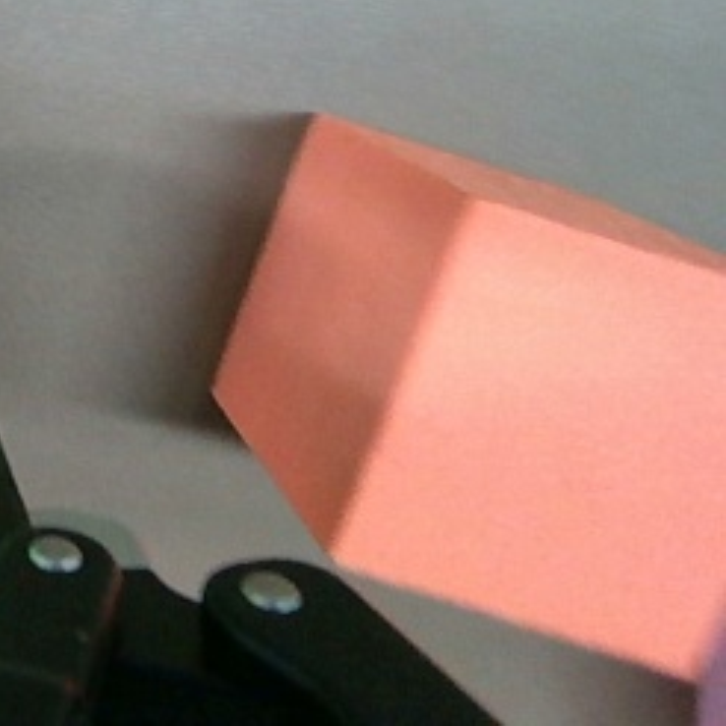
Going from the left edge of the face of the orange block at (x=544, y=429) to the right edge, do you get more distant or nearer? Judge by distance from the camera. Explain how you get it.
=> Normal (right, down, forward): (0.36, 0.37, -0.86)
Result: more distant
